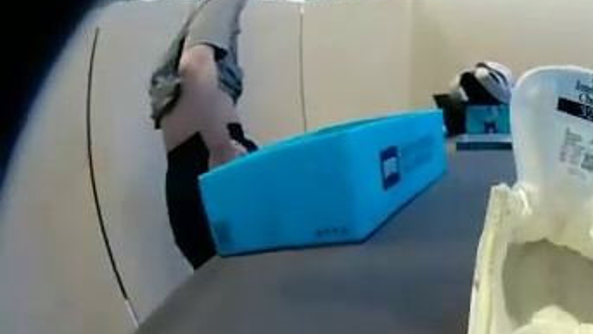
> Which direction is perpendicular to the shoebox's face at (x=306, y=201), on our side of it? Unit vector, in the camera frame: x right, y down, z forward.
(-0.59, 0.25, -0.77)
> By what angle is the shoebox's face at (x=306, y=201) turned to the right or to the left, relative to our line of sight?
36 deg to the left
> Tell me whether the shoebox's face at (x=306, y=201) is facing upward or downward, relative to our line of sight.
downward
